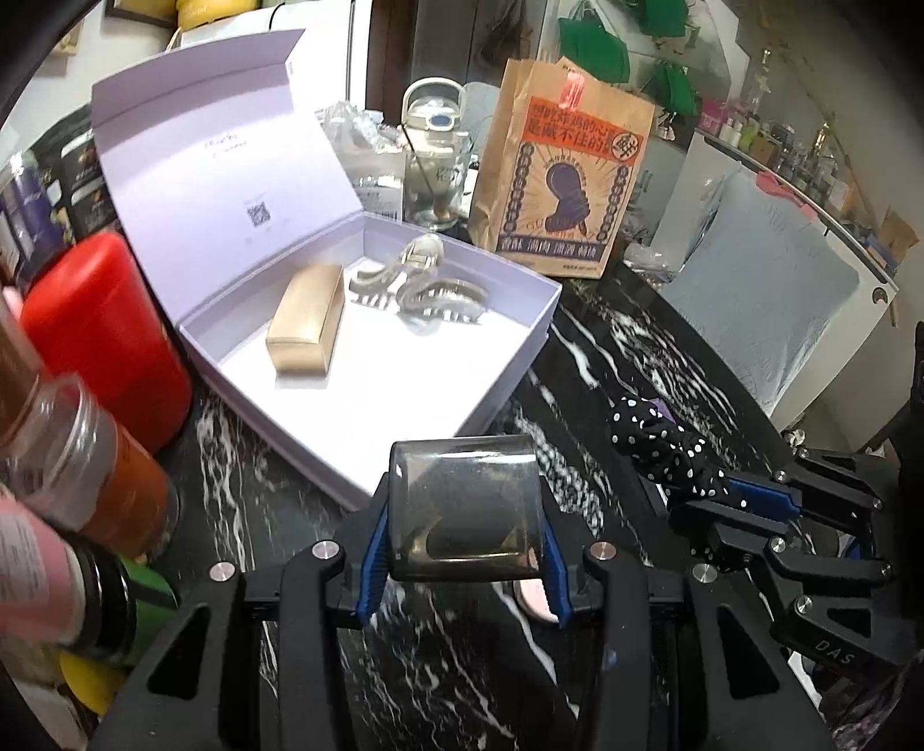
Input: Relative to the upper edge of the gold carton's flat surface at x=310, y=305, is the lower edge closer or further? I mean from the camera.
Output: Closer
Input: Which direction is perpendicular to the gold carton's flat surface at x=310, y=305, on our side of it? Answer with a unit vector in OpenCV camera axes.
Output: x=0.16, y=-0.64, z=-0.75
